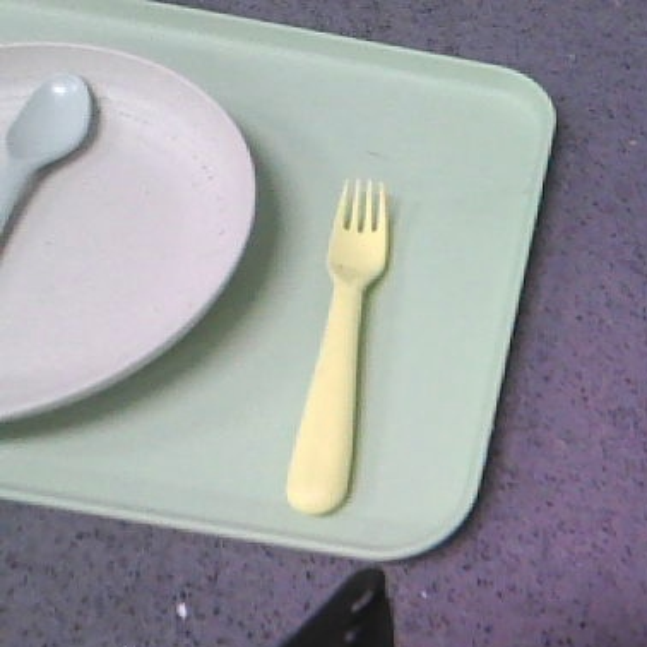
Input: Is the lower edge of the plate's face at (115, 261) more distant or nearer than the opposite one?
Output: Nearer
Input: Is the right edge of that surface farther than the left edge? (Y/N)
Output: N
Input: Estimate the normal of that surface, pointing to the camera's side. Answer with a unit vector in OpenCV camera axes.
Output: x=-0.11, y=-0.56, z=-0.82
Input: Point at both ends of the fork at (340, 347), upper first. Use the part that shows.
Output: (365, 179) and (314, 514)
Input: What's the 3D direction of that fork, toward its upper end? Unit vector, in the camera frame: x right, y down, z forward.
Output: x=0.14, y=-0.80, z=0.58
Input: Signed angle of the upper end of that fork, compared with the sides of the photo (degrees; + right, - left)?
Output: 9
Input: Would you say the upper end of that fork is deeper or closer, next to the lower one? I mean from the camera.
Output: Deeper
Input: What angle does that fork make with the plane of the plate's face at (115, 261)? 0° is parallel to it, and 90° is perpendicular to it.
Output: 2°
